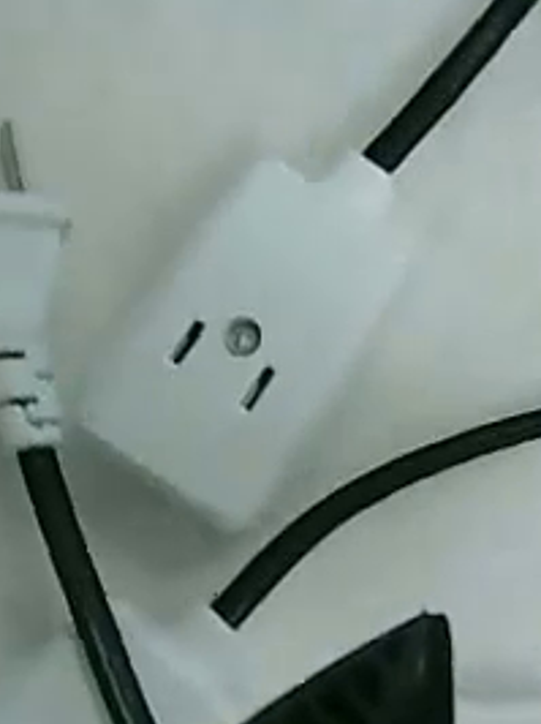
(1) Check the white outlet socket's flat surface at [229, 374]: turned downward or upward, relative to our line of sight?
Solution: up
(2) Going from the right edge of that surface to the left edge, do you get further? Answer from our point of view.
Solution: yes
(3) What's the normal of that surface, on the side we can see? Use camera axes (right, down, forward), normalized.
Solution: x=-0.18, y=-0.17, z=-0.97
